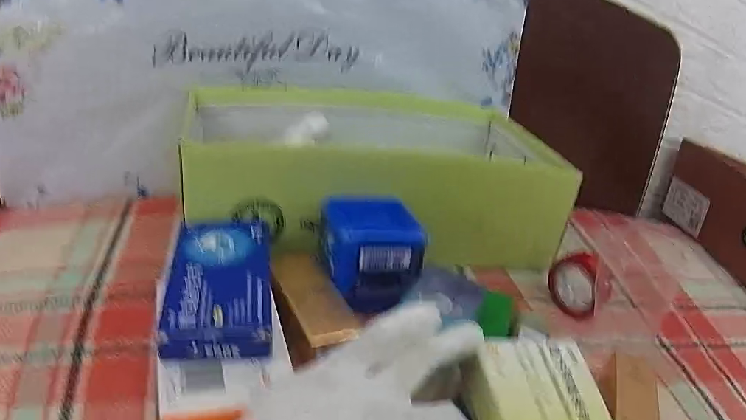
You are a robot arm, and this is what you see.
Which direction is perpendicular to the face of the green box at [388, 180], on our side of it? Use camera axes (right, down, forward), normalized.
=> [0.23, 0.46, -0.86]
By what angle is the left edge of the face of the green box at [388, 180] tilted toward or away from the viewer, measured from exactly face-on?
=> Toward by 16°.
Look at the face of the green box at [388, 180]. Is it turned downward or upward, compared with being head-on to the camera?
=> Down.
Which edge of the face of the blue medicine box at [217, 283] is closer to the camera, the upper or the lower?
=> Lower.
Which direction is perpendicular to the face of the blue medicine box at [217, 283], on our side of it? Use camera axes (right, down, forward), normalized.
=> [0.13, -0.89, -0.43]
